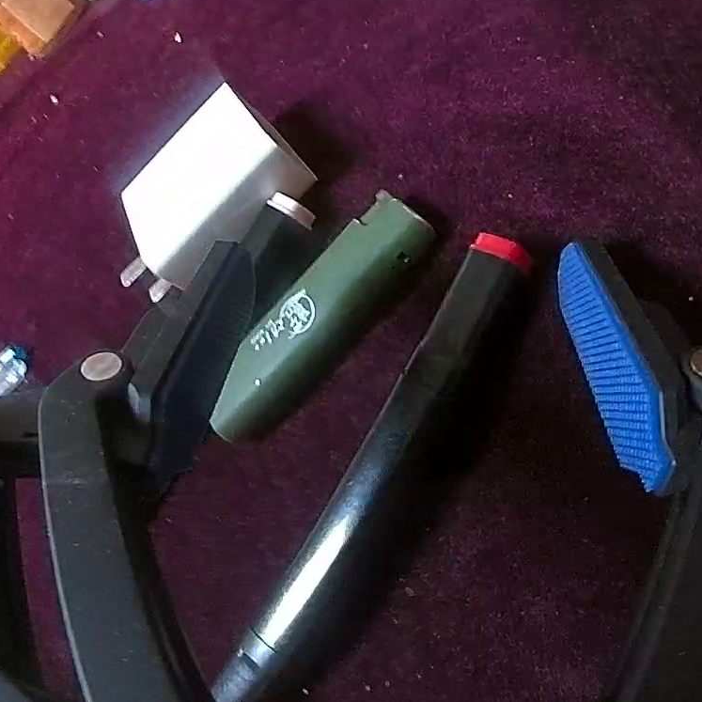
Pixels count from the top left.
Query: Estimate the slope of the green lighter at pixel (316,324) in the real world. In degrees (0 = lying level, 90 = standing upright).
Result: 0°
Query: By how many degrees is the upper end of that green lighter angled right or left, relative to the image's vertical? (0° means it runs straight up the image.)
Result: 40° right
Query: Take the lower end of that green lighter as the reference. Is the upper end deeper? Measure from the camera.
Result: no
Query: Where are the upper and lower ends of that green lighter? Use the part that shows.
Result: (410,209) and (221,436)
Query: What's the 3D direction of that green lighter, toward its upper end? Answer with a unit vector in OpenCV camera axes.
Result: [0.62, -0.76, -0.20]
